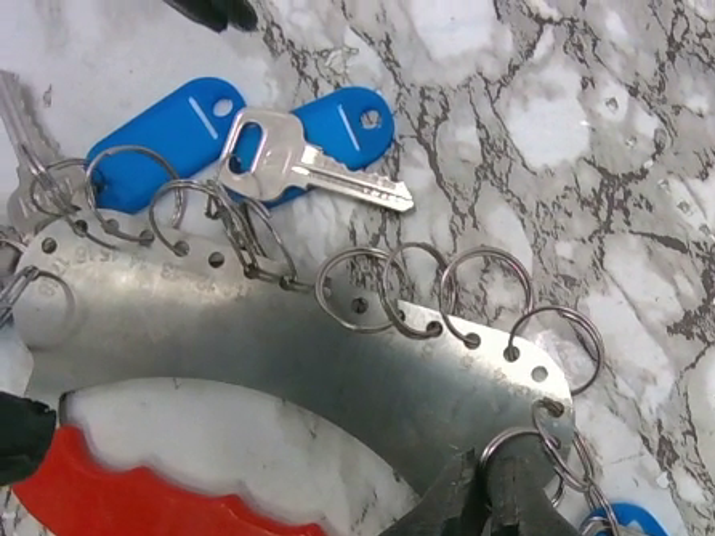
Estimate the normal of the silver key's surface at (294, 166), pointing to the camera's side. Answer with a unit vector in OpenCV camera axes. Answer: (-0.31, -0.25, -0.92)
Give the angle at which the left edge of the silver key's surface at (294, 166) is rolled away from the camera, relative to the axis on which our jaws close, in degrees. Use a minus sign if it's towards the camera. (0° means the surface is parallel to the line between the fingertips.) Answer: 5
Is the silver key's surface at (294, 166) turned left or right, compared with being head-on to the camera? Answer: left
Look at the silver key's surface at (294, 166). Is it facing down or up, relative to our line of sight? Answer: up
